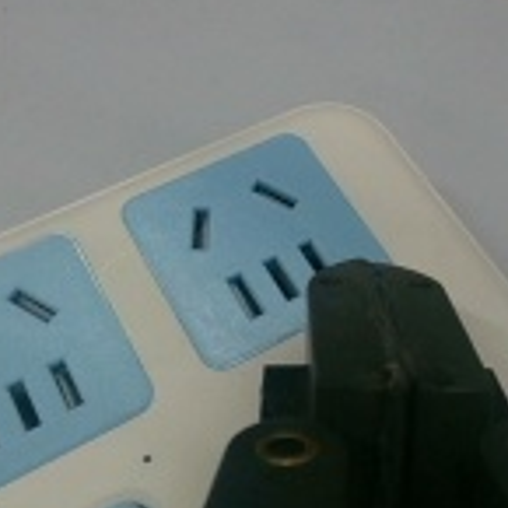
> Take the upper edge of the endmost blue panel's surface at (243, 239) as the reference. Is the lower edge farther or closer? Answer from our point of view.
closer
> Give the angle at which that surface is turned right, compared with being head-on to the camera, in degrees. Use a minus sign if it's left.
-1
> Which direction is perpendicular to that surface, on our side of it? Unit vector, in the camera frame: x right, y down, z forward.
(-0.01, -0.51, -0.86)
